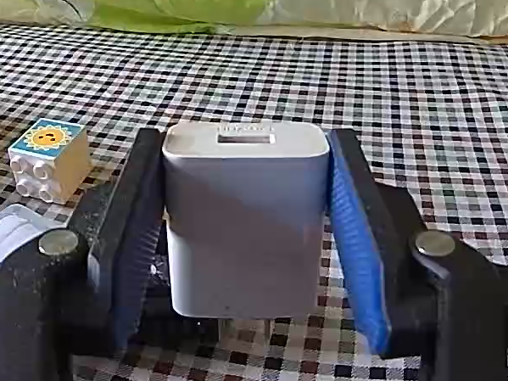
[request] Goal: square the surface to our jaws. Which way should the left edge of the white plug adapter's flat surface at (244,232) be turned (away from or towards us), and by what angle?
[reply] turn it towards us by 1 degree
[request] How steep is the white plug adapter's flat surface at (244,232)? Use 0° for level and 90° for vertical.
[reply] 80 degrees
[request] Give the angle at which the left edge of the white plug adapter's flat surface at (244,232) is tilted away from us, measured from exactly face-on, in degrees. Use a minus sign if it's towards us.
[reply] 0
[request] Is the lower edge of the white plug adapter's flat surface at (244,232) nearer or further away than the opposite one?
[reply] further away
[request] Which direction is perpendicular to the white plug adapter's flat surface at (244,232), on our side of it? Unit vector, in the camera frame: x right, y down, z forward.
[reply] (0.01, 0.47, -0.88)
